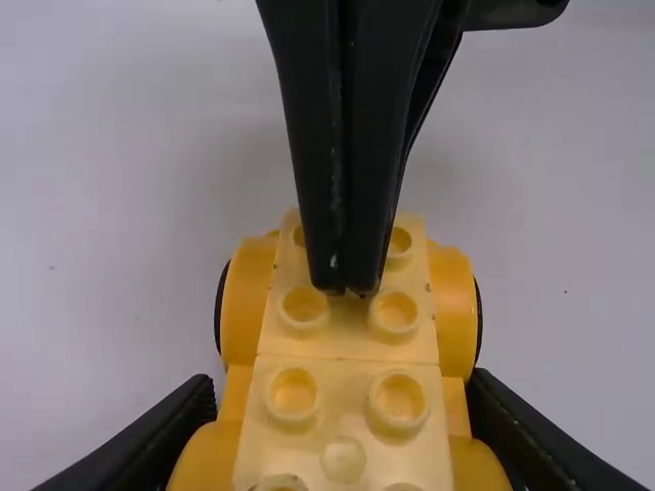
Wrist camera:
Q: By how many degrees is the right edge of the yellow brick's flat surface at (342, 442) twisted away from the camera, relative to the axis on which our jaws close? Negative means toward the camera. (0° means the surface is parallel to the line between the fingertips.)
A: 3
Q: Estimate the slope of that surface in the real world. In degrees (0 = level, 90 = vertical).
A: 1 deg
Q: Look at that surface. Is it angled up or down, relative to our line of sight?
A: Up
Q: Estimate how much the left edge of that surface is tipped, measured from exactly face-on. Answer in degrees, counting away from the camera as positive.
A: -3
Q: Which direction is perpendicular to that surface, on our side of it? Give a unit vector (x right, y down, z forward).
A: [0.02, -0.63, -0.77]
